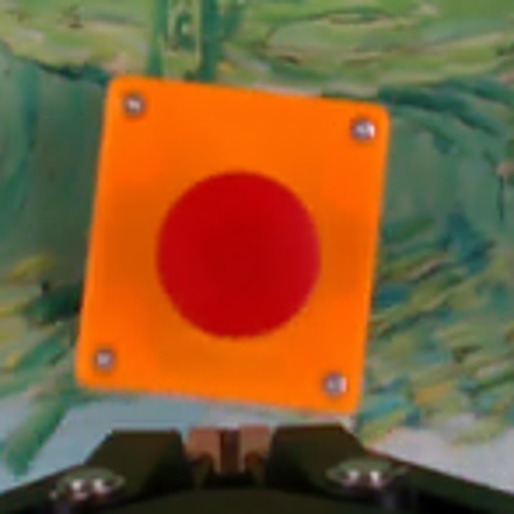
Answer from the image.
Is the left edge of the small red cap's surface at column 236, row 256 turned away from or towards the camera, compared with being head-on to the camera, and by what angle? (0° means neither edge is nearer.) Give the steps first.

Normal (right, down, forward): x=0.09, y=0.08, z=-0.99
Result: towards the camera by 4°

